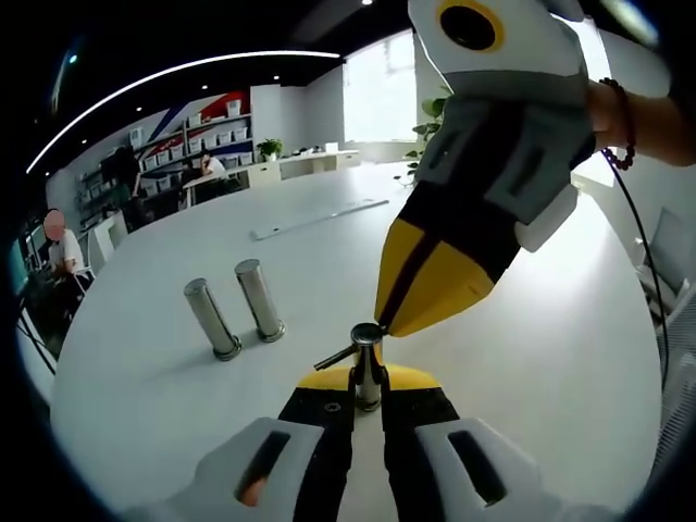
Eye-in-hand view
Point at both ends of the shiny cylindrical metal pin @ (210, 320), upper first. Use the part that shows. (191, 281) and (232, 357)
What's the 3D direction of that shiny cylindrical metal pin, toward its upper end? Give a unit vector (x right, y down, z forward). x=-0.08, y=-0.87, z=-0.49
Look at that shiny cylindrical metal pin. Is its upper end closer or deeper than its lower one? closer
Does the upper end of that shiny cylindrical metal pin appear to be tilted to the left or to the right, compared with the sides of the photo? left
